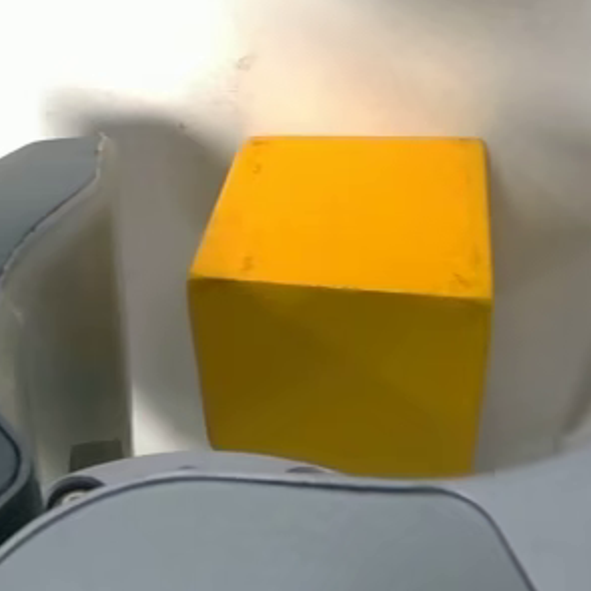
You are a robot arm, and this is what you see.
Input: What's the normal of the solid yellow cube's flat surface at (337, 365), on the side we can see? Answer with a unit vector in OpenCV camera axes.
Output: x=-0.15, y=0.62, z=-0.77
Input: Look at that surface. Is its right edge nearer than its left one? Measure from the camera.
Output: yes
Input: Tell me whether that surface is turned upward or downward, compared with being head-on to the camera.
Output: down
